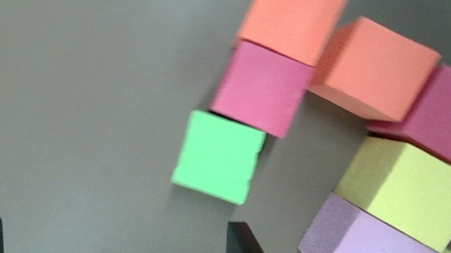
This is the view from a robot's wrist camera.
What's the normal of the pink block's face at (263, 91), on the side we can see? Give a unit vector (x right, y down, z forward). [0.09, 0.05, -0.99]
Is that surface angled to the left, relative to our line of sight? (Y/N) N
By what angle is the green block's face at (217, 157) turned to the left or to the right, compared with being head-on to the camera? 4 degrees right
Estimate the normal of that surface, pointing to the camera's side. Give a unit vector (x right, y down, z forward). [0.09, 0.06, -0.99]
